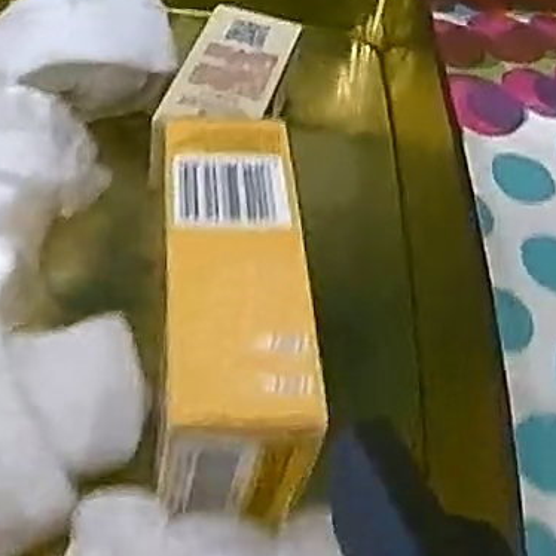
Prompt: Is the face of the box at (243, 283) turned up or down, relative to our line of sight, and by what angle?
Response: 39° up

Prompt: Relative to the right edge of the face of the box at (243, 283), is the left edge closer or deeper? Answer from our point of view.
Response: closer

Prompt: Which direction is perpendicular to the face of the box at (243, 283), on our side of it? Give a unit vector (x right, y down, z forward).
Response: x=0.14, y=-0.63, z=-0.77

